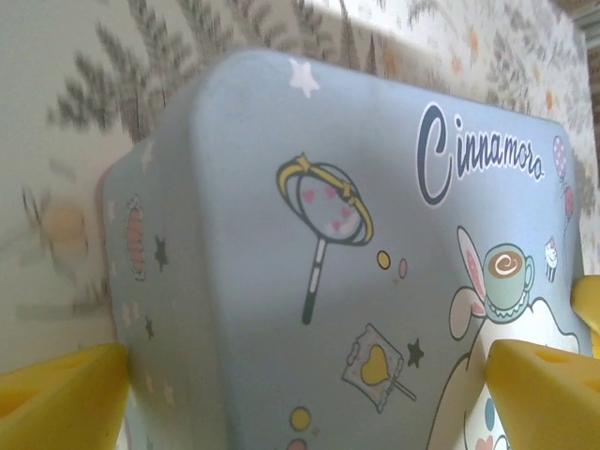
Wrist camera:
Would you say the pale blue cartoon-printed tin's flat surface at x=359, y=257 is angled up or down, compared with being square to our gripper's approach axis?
Up

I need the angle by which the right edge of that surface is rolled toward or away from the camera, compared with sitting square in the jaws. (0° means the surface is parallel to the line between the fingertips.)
38° away from the camera

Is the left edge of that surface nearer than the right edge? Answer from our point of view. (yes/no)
Yes

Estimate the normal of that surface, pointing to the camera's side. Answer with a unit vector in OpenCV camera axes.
[0.59, -0.01, -0.80]

